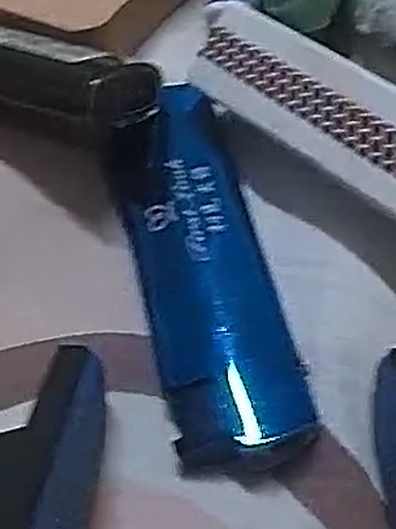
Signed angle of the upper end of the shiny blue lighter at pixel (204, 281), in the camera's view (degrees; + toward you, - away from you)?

-35

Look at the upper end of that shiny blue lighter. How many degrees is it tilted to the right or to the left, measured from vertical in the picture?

16° left

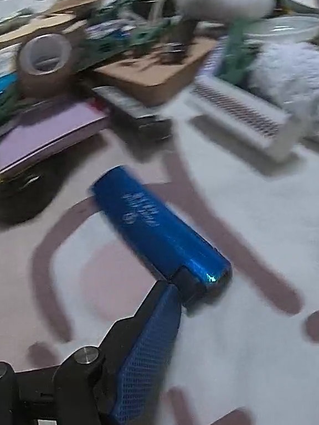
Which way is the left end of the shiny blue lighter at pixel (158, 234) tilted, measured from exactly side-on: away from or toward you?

away

